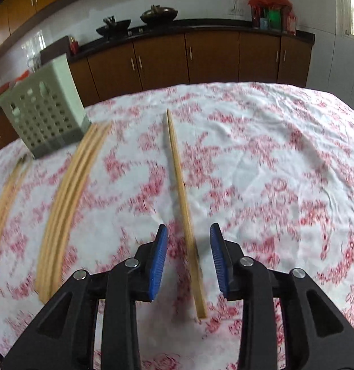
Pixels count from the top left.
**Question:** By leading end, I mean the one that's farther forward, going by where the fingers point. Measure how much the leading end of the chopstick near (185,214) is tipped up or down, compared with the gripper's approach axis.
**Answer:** 36° up

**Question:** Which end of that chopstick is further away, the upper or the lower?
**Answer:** upper

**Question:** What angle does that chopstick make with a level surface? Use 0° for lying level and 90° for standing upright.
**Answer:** 0°

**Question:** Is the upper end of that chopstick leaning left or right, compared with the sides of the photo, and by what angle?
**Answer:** 10° left

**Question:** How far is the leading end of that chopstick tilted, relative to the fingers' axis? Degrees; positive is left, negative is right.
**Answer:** 11

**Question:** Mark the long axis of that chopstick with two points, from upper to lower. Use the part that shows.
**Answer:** (168,109) and (204,318)

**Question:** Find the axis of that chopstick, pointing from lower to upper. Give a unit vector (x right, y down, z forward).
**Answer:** [-0.11, -0.76, 0.64]

